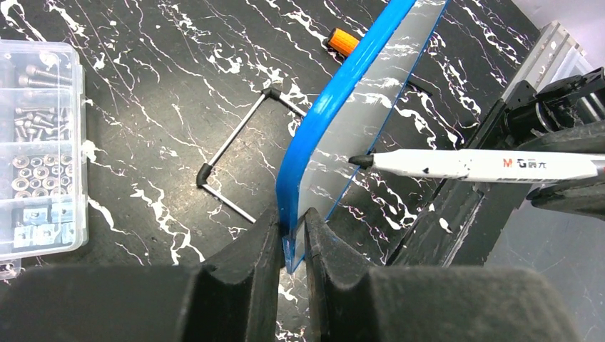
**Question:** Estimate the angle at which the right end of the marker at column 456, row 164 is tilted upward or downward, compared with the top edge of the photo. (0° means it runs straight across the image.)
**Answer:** 2° downward

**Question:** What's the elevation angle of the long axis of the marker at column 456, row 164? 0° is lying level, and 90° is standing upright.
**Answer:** 15°

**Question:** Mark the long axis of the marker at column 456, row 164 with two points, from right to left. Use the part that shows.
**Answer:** column 604, row 170 and column 349, row 160

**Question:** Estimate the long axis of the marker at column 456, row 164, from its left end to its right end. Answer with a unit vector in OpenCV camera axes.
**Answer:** [1.00, 0.04, 0.05]

